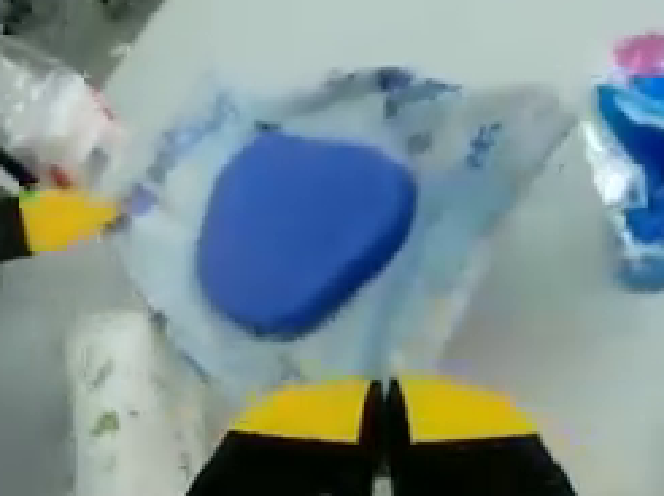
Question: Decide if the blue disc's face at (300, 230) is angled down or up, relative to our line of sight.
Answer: Up.

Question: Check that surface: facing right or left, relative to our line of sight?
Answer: Left.

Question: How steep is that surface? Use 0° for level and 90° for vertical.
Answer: 10 degrees.

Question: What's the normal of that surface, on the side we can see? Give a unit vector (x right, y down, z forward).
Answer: (-0.66, -0.42, -0.63)

